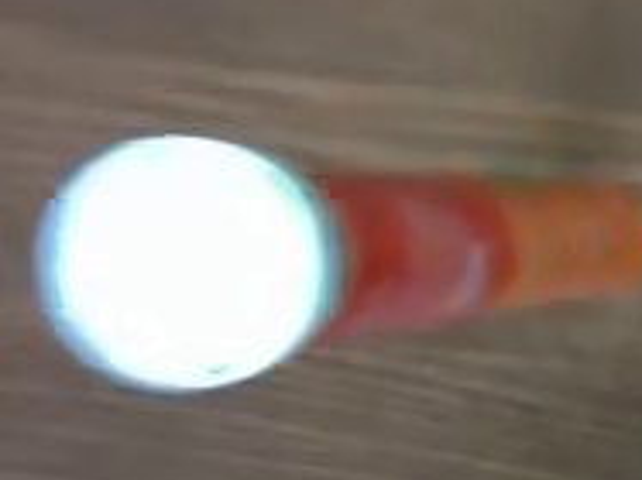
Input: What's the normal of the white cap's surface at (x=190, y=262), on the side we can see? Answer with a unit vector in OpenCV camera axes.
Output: x=-0.45, y=0.05, z=-0.89
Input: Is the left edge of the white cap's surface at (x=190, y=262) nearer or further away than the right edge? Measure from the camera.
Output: Further away
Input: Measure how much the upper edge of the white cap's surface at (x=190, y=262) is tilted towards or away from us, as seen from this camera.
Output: 4° towards
